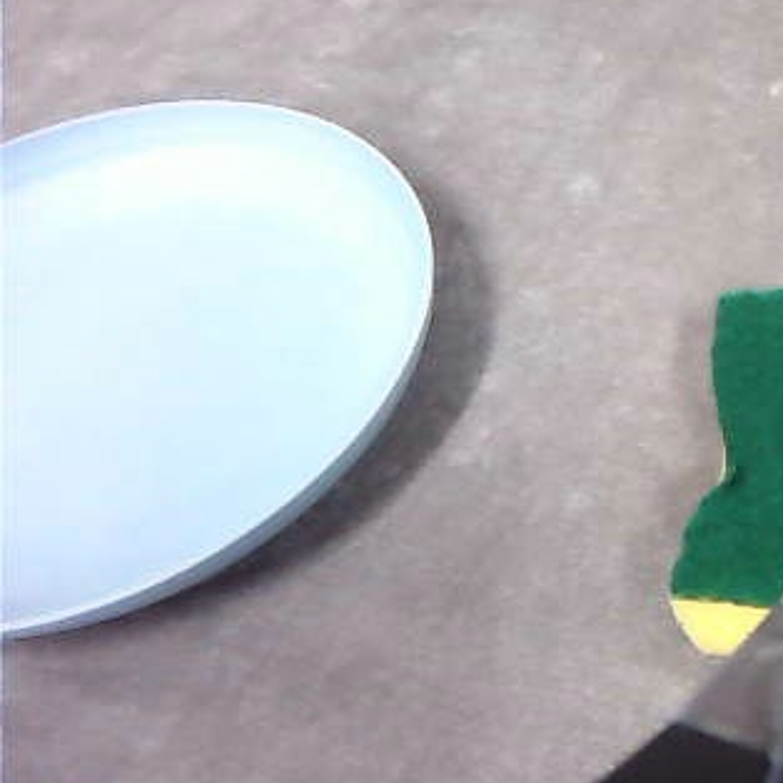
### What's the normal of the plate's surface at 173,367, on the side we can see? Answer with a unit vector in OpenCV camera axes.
(-0.31, -0.59, -0.74)

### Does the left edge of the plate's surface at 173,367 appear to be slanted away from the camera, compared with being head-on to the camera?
yes

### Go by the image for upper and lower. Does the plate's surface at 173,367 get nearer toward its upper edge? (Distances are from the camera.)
no

